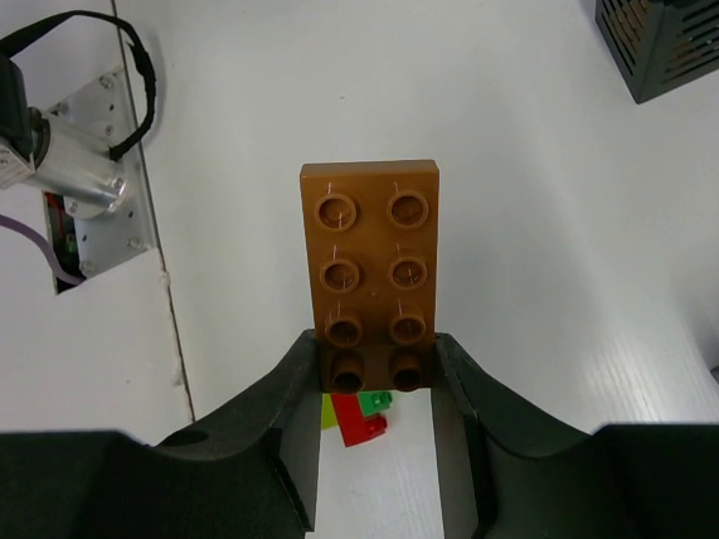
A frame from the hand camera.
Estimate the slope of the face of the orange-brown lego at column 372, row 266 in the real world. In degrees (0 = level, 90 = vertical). 42 deg
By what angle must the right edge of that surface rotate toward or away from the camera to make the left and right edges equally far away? turn it 2 deg toward the camera
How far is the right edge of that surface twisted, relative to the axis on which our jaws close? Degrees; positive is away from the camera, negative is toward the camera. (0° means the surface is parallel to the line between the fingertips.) 2
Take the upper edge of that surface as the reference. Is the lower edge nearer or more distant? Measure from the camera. more distant
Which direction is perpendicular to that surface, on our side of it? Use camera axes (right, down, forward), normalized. x=0.00, y=0.46, z=-0.89
